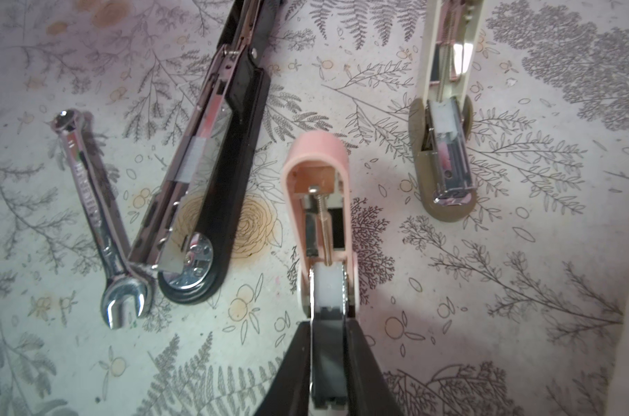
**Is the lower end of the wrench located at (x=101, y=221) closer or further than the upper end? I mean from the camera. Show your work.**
Ends: lower (x=136, y=320); upper (x=62, y=109)
Axis, upper to lower (right, down, forward): (0.57, 0.75, -0.33)
Result: closer

